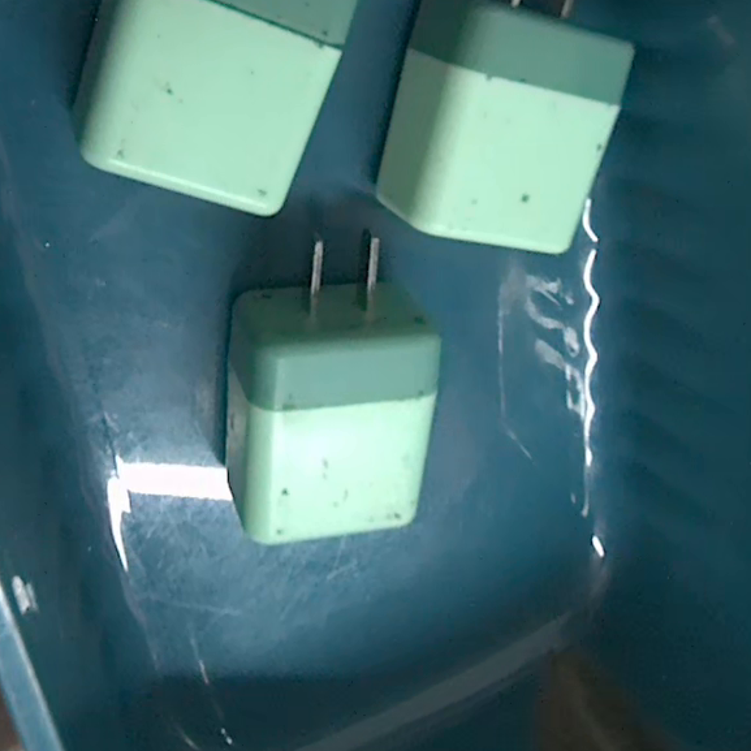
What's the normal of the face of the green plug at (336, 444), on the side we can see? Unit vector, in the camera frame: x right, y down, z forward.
(0.39, 0.45, -0.80)
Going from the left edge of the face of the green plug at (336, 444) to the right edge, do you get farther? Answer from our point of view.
Yes.
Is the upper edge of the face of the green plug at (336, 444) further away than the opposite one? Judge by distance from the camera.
No.
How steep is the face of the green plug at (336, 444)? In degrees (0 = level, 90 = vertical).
1 degree.
